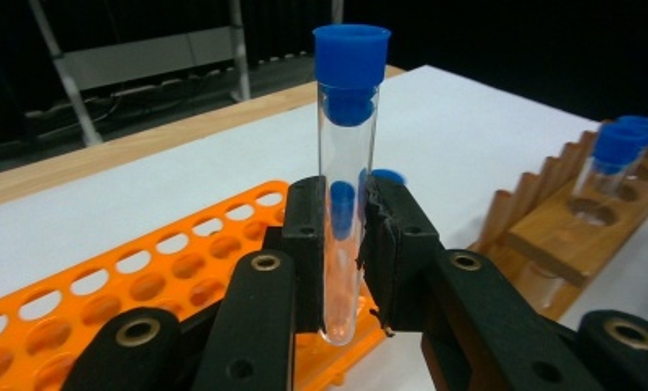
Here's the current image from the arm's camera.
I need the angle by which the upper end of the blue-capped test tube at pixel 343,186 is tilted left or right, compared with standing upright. Left by 2 degrees.
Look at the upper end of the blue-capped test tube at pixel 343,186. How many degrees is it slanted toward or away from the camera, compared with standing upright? Away by 5 degrees.
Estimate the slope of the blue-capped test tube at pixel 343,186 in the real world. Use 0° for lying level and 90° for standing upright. 85 degrees.
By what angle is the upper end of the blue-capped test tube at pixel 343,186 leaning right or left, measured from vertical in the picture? Right by 3 degrees.
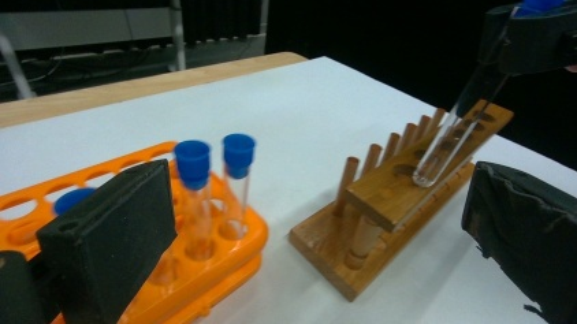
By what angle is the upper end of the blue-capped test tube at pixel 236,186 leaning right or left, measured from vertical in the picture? Right by 5 degrees.
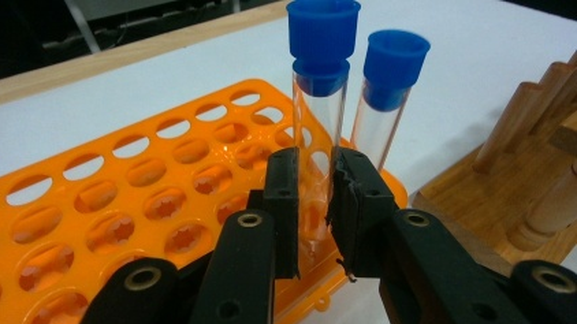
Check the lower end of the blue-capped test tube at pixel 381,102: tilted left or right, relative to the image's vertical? Left.
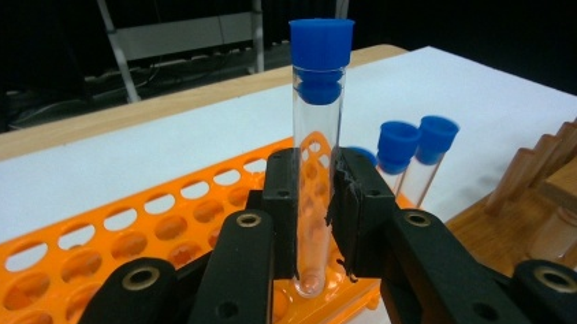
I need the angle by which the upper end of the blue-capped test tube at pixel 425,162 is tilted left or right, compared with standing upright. 0 degrees.
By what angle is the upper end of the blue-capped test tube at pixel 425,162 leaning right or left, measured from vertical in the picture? Right by 23 degrees.
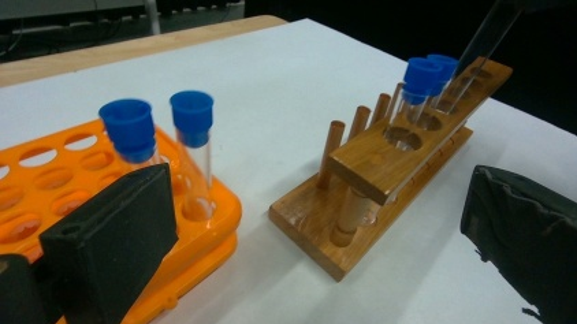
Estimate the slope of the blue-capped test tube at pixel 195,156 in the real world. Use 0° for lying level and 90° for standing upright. 89 degrees.
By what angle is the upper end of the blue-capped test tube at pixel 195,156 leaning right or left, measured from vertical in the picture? Left by 4 degrees.
